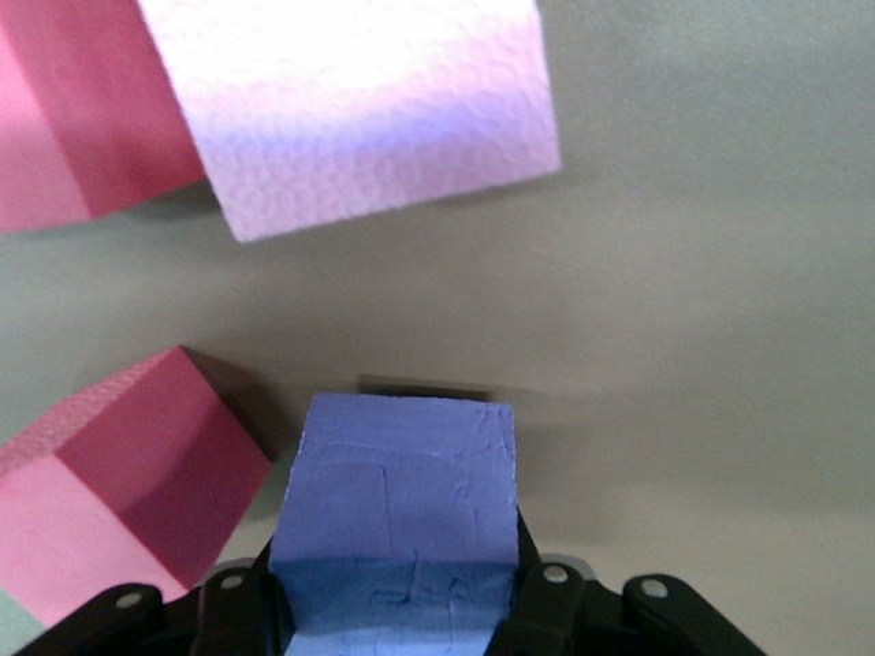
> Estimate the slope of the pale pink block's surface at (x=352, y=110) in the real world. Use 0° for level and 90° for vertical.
2 degrees.
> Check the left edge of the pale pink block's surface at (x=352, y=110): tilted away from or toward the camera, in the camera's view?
Away.
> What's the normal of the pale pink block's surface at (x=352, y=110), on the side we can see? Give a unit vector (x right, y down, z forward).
x=-0.11, y=0.47, z=-0.88
